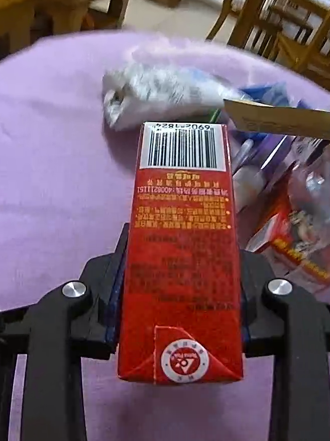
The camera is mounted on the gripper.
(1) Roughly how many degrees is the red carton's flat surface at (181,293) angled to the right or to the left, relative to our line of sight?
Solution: 1 degree to the left
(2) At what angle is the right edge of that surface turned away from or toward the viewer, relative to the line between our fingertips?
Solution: 2 degrees toward the viewer
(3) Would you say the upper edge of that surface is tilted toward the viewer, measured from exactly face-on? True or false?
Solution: false
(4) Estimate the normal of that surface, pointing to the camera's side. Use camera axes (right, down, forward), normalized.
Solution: (-0.06, -0.49, -0.87)
